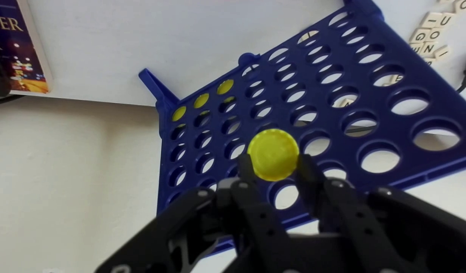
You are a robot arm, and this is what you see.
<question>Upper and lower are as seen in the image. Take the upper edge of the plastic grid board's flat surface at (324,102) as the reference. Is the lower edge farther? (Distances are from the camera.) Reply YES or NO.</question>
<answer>NO</answer>
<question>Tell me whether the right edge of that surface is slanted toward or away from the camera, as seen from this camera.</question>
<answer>toward</answer>
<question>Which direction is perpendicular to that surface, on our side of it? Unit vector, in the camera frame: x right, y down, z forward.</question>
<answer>x=-0.53, y=-0.51, z=-0.68</answer>
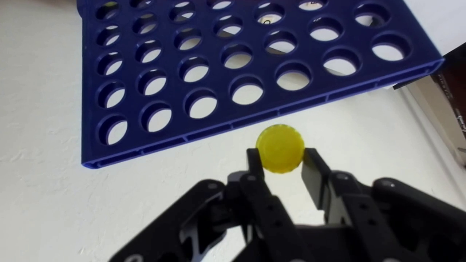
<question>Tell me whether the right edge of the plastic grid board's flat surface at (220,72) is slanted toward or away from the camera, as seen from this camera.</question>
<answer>toward</answer>
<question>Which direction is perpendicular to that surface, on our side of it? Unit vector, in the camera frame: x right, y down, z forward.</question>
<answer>x=-0.20, y=-0.37, z=-0.91</answer>
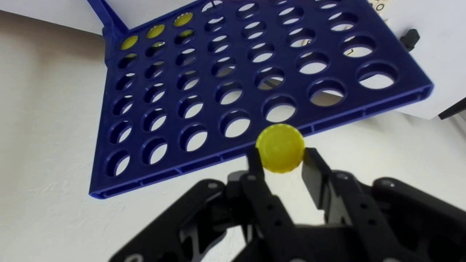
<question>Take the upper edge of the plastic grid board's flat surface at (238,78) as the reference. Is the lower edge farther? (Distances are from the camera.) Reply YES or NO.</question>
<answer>NO</answer>
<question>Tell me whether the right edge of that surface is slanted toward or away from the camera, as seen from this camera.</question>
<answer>toward</answer>
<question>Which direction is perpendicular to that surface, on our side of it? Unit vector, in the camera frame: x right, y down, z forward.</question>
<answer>x=-0.34, y=-0.48, z=-0.81</answer>
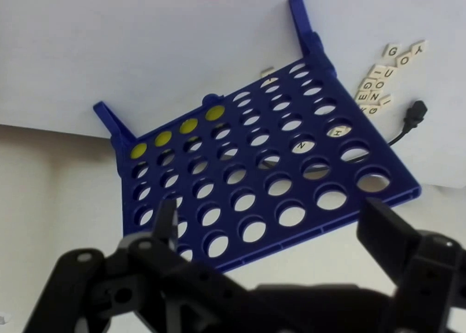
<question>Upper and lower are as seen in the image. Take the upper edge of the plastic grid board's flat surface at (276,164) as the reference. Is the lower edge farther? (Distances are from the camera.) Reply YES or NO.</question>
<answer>NO</answer>
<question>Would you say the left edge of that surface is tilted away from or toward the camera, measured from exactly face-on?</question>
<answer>away</answer>
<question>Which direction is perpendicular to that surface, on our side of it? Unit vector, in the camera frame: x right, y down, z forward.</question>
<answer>x=-0.35, y=-0.53, z=-0.77</answer>
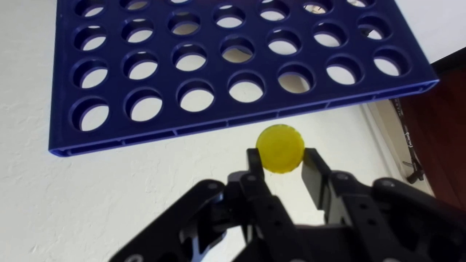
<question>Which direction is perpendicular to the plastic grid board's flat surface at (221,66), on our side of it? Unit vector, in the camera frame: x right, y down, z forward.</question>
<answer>x=-0.03, y=-0.38, z=-0.93</answer>
